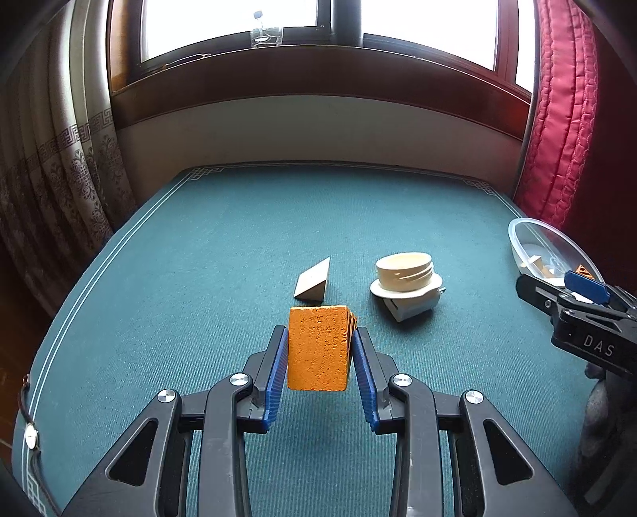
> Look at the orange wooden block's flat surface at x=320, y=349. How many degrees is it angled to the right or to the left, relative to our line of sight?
To the left by 11 degrees.
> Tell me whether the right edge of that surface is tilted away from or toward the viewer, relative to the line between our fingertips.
Toward the viewer.
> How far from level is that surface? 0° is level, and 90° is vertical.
36 degrees.
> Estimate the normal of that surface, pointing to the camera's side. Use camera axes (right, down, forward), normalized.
(-0.20, -0.27, -0.94)
